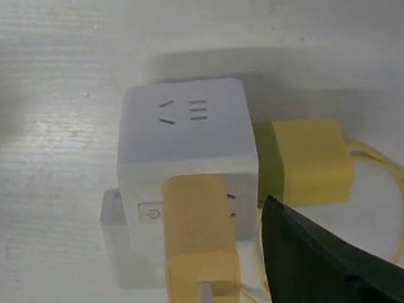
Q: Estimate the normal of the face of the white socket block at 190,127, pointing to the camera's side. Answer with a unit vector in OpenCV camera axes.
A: [-0.04, -0.77, -0.64]
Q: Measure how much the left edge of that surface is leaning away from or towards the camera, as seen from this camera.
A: away by 5°
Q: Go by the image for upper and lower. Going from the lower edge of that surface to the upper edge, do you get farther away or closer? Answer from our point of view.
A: farther away
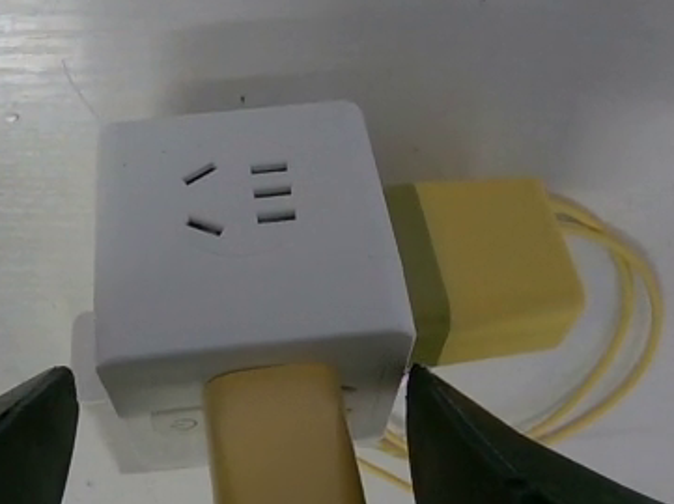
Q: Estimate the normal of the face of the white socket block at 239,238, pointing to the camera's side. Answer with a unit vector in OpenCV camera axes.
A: [0.06, -0.60, -0.80]
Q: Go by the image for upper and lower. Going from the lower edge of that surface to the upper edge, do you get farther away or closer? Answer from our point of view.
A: farther away
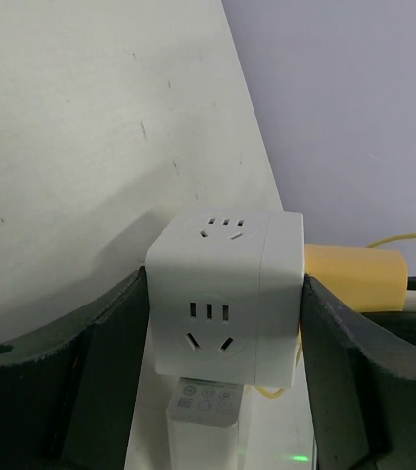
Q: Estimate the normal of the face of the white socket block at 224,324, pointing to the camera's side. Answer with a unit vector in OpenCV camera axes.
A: [-0.17, 0.44, -0.88]
